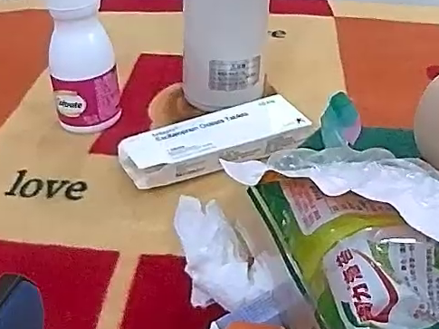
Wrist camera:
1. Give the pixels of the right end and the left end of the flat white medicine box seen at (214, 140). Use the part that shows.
(307, 110) and (121, 170)
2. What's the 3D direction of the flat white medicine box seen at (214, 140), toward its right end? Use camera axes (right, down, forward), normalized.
(0.86, -0.30, 0.40)
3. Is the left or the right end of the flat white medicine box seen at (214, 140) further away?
Right.
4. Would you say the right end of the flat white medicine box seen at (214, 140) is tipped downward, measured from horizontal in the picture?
No.
